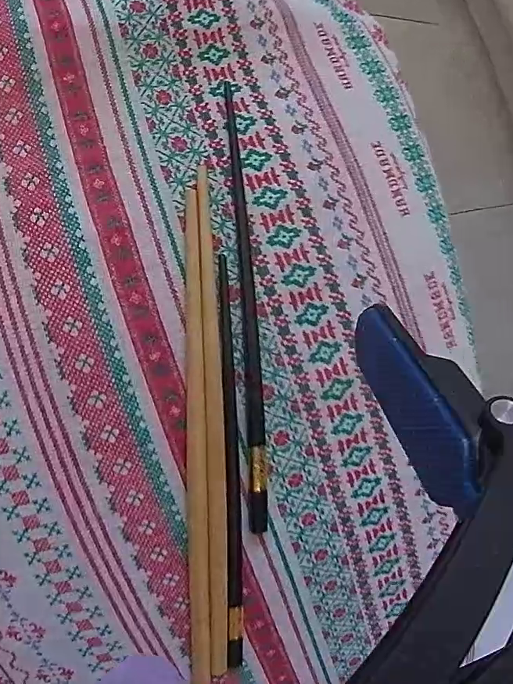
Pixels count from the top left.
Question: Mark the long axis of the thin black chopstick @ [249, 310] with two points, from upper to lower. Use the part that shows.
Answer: [226, 83] and [259, 534]

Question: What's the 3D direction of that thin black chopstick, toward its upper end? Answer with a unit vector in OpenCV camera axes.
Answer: (-0.08, -1.00, -0.03)

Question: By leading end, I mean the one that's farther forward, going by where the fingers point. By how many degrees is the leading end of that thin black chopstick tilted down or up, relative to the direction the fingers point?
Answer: 56° up

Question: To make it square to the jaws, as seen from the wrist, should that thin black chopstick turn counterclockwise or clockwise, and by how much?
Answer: Turn it 4° clockwise

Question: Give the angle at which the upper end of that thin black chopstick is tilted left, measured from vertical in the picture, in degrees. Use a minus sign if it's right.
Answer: 4

